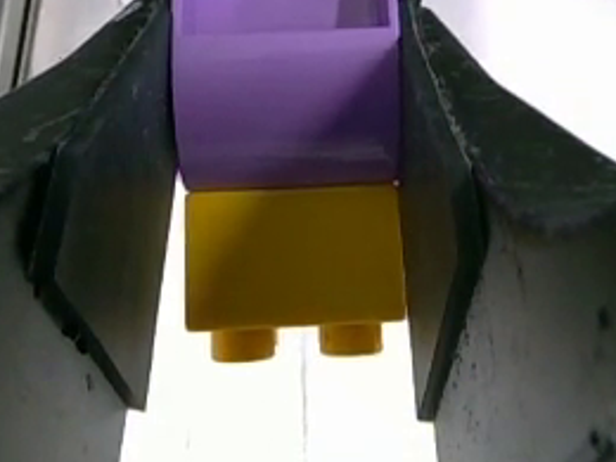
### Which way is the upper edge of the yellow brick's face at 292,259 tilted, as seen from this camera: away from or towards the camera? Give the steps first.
Normal (right, down, forward): (-0.02, 0.20, -0.98)
Result: Towards the camera

